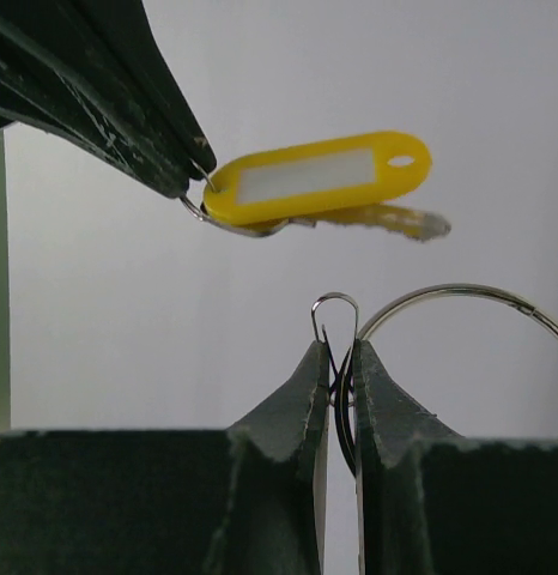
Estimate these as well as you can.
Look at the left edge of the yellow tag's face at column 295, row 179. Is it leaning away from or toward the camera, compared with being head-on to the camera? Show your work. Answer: Normal (right, down, forward): x=-0.36, y=-0.50, z=-0.79
Result: away
